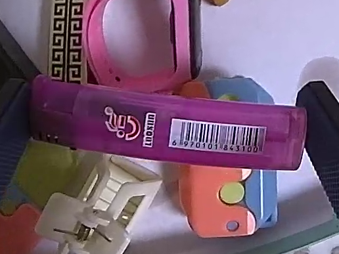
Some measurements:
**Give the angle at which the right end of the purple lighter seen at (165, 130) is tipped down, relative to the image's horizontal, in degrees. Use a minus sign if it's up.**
7

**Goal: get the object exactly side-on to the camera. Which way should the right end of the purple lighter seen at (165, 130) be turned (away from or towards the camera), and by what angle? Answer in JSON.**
{"turn": "away", "degrees": 6}

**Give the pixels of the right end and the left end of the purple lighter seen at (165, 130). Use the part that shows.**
(305, 140) and (26, 107)

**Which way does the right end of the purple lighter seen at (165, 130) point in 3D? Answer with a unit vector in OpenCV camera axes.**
[0.99, 0.12, -0.09]

